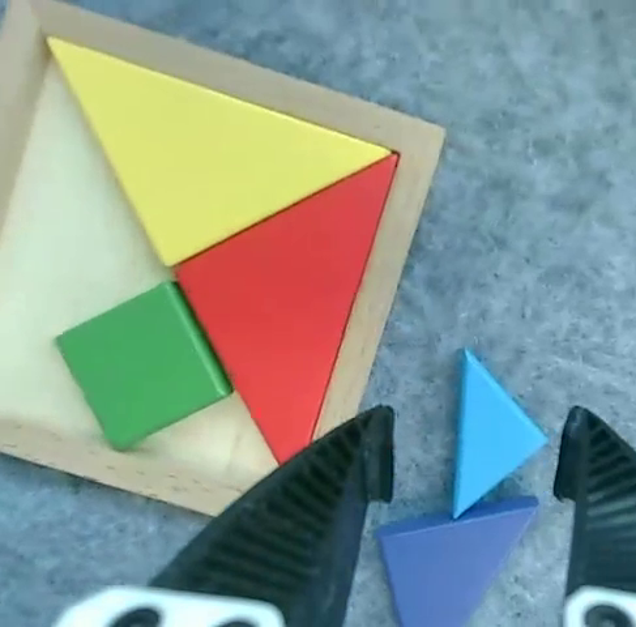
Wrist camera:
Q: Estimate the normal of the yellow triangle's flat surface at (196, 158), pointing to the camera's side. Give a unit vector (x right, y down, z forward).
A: (-0.18, 0.03, -0.98)
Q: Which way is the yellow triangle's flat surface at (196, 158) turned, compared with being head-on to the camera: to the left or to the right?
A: to the left
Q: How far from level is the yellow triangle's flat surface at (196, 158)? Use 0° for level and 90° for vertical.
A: 1°
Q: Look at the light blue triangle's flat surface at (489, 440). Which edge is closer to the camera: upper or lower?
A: the upper edge
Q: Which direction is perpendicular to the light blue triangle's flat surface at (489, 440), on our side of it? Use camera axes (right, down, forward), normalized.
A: (-0.18, 0.08, -0.98)
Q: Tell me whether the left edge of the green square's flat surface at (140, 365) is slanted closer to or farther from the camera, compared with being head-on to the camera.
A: farther from the camera
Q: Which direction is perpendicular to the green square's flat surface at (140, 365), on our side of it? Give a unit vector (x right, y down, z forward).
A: (-0.18, 0.05, -0.98)
